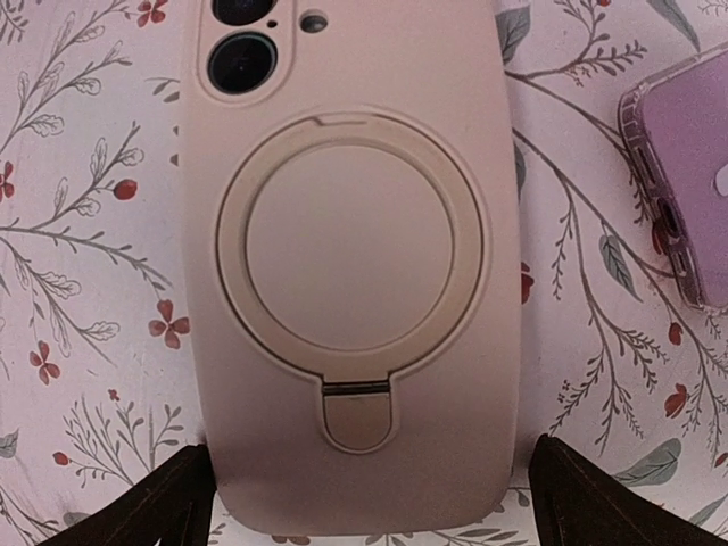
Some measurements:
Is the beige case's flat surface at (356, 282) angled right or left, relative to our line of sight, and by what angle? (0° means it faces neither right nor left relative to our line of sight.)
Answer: 0 degrees.
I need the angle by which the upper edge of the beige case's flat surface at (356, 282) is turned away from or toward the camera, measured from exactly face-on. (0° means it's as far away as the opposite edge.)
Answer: 6 degrees toward the camera.
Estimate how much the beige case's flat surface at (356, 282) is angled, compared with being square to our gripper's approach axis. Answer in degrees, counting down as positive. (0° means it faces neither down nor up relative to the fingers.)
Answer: -21
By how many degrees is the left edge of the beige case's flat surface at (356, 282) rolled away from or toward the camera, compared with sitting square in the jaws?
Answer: 1 degree toward the camera.
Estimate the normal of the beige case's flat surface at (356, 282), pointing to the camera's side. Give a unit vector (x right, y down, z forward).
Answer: [0.01, 0.07, -1.00]
